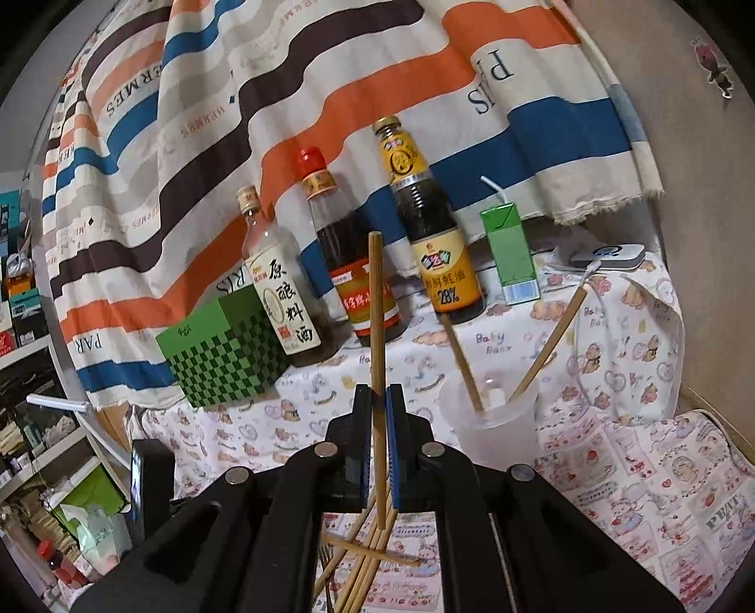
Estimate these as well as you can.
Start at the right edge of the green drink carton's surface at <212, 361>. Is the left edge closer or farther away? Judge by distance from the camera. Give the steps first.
Normal (right, down, forward): (-0.15, 0.29, -0.94)
Result: Farther away
